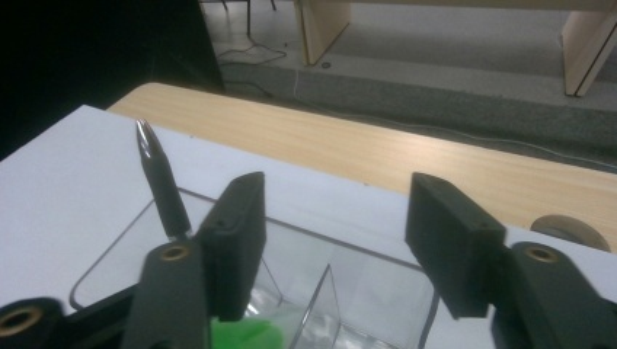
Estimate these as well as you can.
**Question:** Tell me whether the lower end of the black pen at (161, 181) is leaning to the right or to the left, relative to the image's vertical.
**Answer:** right

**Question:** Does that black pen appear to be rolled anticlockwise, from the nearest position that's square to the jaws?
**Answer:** yes

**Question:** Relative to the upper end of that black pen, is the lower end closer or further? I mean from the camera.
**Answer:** further

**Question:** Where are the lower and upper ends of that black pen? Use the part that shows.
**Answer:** (181, 240) and (140, 119)

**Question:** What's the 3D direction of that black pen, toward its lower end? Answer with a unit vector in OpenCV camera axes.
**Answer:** [0.20, 0.94, 0.27]

